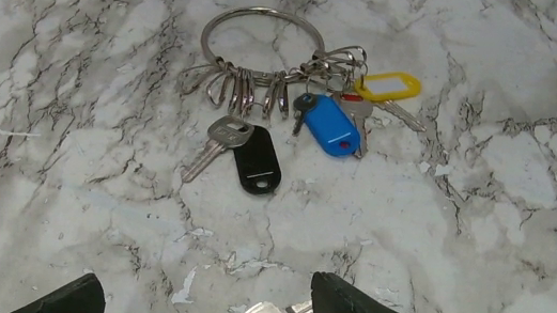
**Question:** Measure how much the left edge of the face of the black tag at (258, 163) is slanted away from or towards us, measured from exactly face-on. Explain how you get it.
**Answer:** Normal (right, down, forward): (0.04, -0.65, -0.76)
Result: 0 degrees

